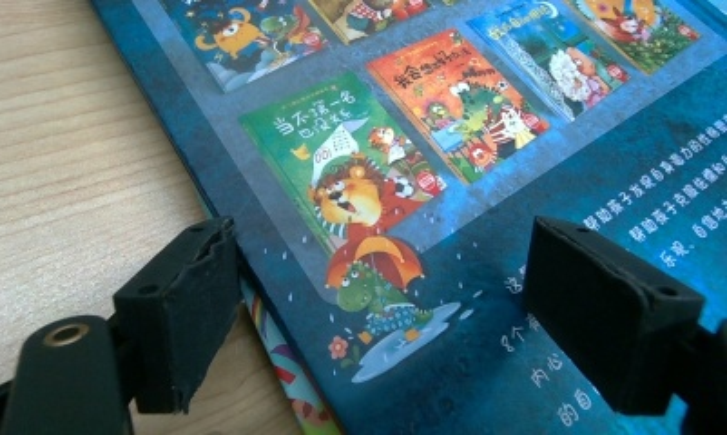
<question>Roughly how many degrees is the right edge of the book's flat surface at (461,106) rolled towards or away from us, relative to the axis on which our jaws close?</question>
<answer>7° away.</answer>
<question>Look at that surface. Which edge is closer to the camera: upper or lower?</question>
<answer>Lower.</answer>
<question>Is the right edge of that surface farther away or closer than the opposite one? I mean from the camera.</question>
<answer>Farther away.</answer>
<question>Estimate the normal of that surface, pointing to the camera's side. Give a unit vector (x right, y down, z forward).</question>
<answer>[0.17, -0.39, -0.90]</answer>
